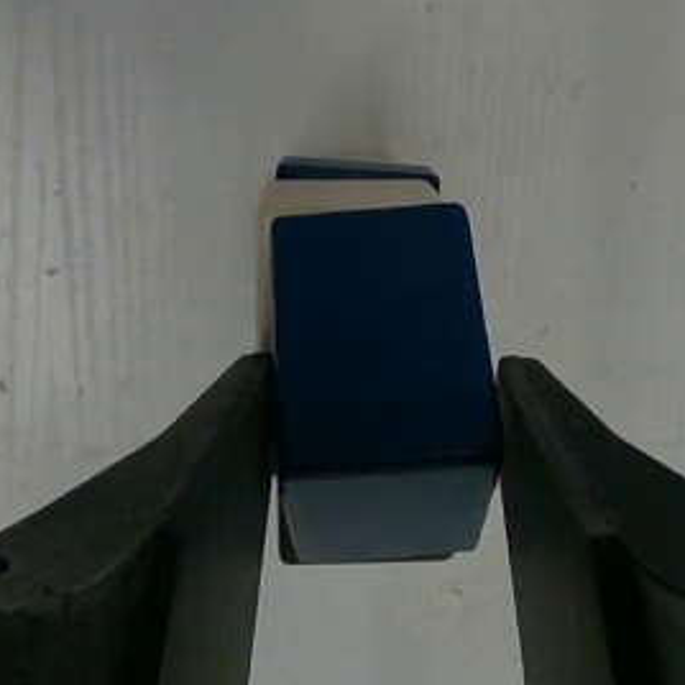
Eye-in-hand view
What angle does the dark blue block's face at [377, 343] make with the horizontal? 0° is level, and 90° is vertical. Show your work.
Normal (right, down, forward): [-0.04, -0.25, -0.97]
Up: [0.02, 0.25, -0.97]
Result: 29°
